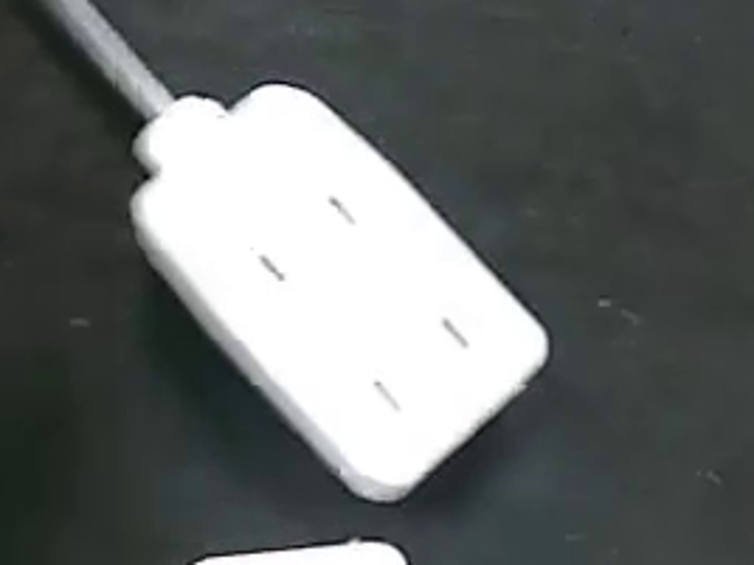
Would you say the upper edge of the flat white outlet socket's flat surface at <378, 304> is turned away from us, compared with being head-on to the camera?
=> Yes.
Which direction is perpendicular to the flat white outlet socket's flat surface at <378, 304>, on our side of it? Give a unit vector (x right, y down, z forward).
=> [0.12, -0.29, -0.95]
